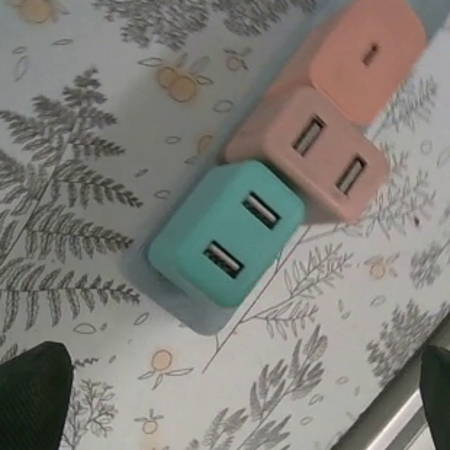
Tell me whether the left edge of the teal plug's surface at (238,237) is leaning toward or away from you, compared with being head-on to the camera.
Toward

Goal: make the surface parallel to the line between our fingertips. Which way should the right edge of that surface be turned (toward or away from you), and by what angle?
Turn it 20° toward me

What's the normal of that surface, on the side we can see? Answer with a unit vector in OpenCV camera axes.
x=0.30, y=-0.01, z=-0.95

